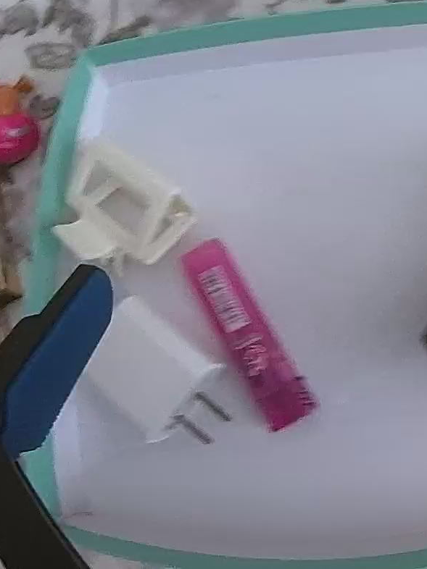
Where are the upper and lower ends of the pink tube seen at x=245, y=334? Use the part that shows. x=198, y=243 and x=296, y=422
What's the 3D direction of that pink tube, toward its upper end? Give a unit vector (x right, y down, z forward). [-0.42, -0.86, 0.29]
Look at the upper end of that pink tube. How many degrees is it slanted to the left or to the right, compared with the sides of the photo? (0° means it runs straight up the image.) left by 29°
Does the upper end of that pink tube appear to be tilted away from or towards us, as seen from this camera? away
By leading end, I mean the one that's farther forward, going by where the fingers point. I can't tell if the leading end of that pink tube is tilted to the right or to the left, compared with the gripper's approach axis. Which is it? left
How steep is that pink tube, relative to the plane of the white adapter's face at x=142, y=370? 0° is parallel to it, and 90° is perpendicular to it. 0°
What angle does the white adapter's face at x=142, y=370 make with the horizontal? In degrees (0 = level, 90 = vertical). 0°
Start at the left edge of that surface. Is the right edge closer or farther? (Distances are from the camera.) closer
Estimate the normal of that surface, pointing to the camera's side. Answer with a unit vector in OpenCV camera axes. [-0.28, -0.17, -0.94]
